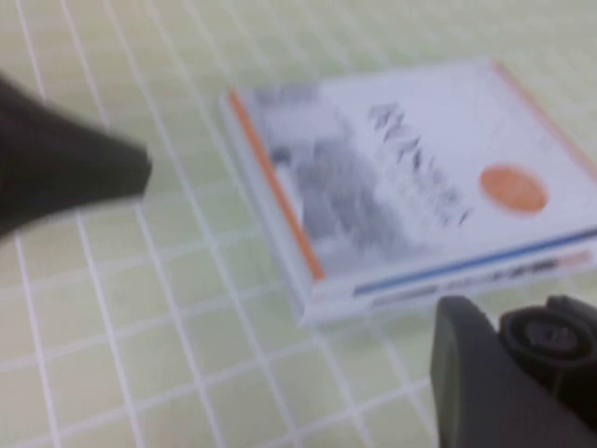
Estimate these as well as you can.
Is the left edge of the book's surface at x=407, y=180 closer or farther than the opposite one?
Closer

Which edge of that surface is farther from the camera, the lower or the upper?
The upper edge

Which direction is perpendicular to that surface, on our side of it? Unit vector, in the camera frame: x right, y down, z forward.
(0.15, -0.65, -0.75)

